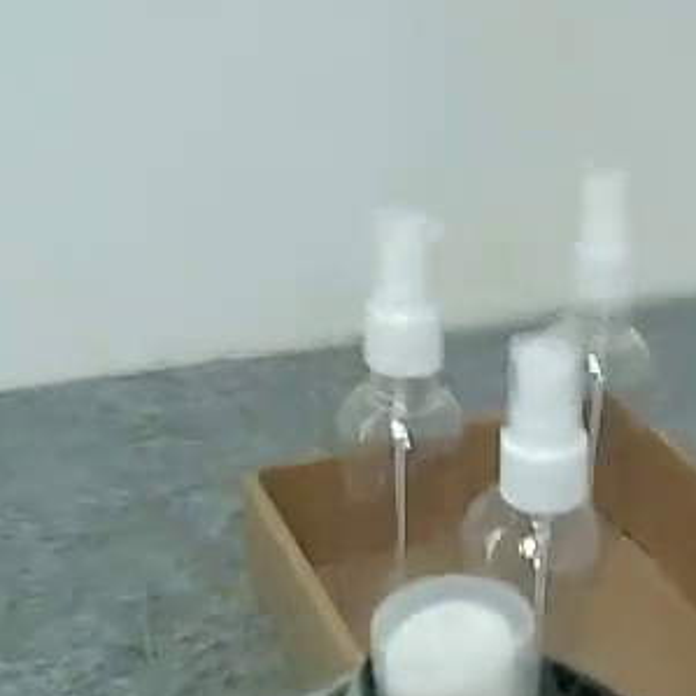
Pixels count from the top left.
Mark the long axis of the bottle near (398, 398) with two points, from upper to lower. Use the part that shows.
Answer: (406, 212) and (390, 578)
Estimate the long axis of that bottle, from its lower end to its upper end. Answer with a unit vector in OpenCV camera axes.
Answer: x=0.02, y=-0.88, z=-0.48
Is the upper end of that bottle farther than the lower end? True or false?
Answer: false
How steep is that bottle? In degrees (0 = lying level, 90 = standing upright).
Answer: 87 degrees
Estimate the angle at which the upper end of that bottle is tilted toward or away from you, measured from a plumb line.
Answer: away from me by 3 degrees
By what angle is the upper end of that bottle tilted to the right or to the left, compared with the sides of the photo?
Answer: to the right by 3 degrees
